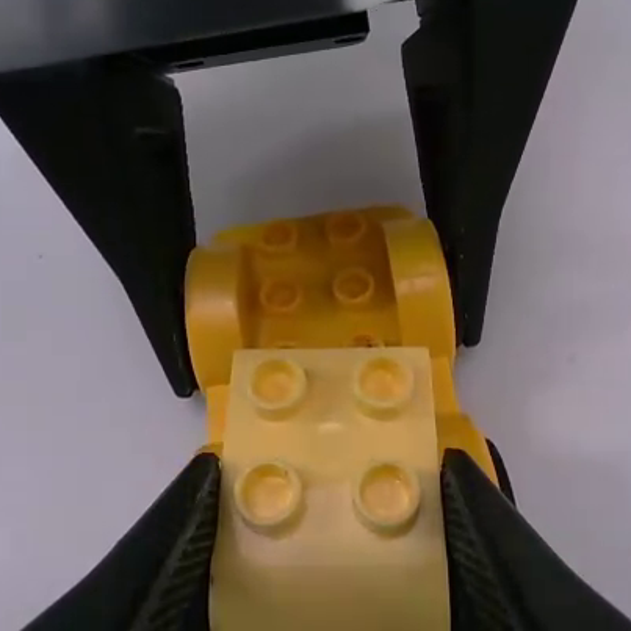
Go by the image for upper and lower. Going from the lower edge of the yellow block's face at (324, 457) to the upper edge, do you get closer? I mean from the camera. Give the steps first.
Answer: Normal (right, down, forward): [-0.06, -0.49, -0.87]
Result: no
